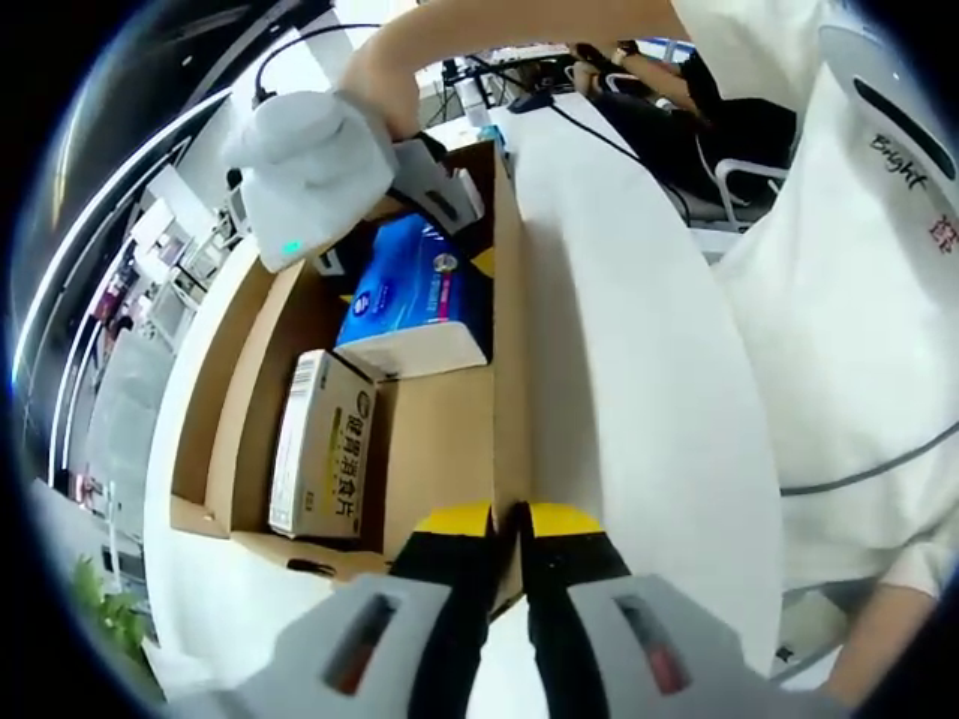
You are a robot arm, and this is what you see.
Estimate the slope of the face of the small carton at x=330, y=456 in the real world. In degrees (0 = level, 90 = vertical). 90 degrees
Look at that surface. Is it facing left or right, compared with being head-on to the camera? Right
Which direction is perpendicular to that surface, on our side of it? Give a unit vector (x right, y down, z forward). (0.94, -0.13, -0.32)
